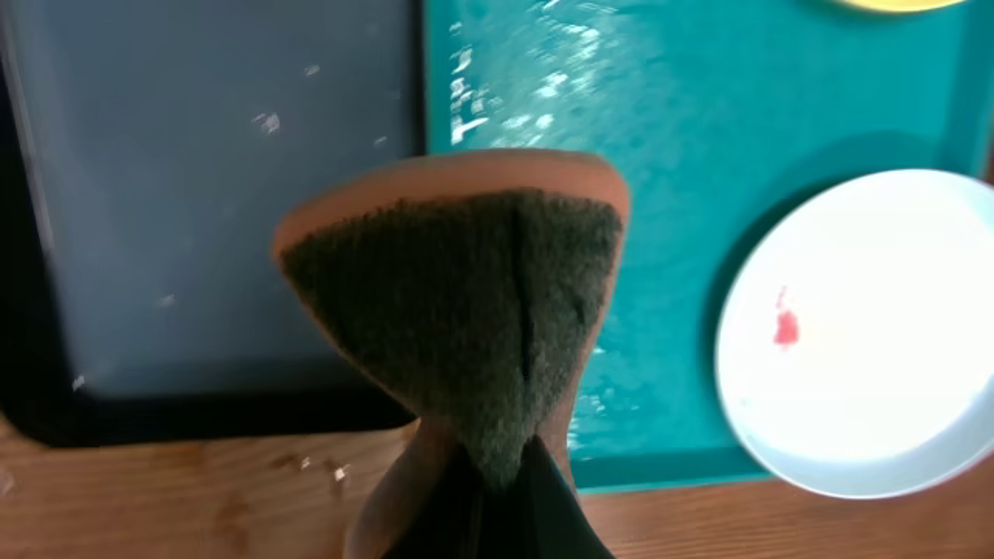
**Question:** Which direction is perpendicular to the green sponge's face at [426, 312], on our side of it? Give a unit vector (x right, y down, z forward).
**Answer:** (-0.17, 0.19, -0.97)

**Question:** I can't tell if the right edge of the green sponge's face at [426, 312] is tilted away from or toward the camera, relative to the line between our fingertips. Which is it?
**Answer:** Toward

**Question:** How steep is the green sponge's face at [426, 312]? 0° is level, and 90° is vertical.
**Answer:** 17°

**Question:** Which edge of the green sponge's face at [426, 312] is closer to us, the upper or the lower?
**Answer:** Upper

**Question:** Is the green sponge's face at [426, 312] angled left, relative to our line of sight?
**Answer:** Yes

